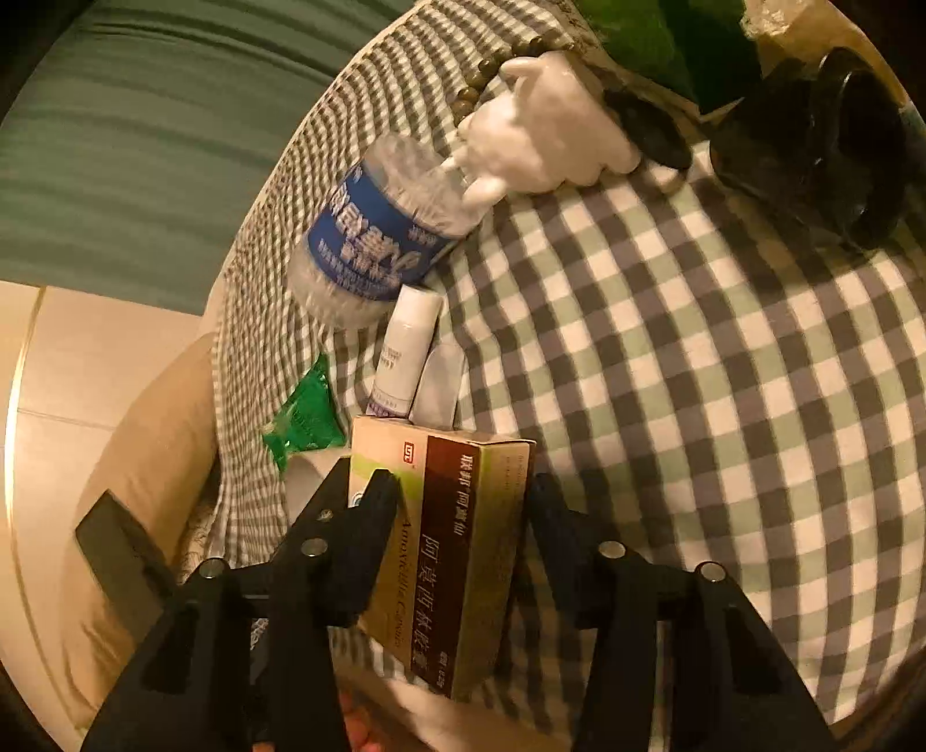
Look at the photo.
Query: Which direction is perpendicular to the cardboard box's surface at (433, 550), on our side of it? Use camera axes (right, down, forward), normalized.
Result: (-0.66, -0.08, -0.75)
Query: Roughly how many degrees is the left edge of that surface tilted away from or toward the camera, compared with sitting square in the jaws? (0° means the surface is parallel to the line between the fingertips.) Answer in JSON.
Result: {"direction": "away", "degrees": 41}
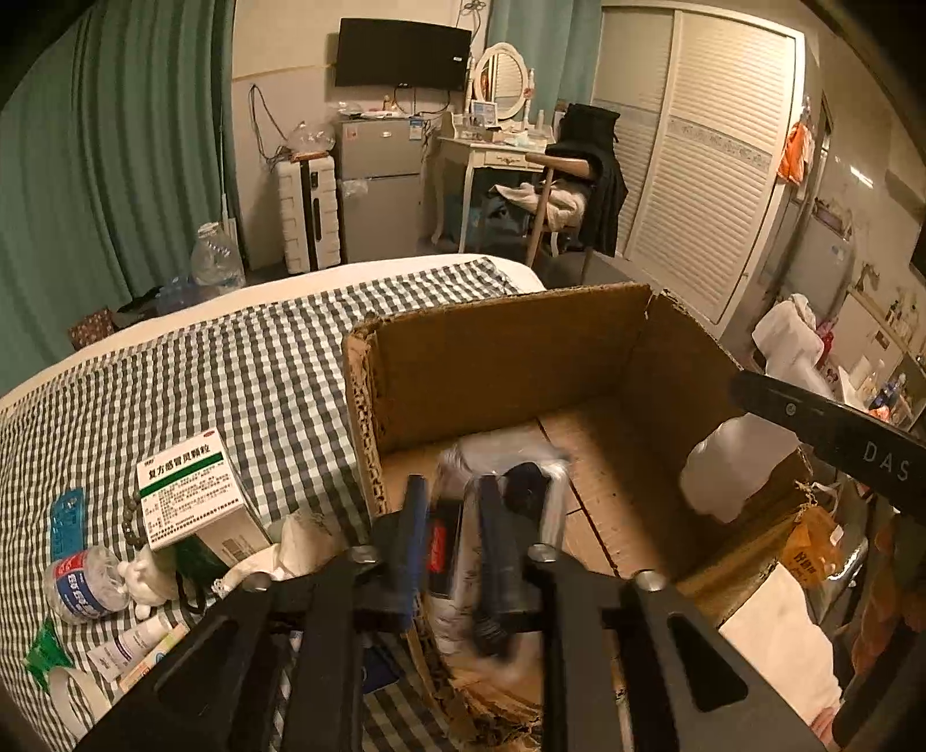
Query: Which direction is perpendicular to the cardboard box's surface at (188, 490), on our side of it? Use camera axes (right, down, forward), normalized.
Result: (0.14, -0.77, -0.63)
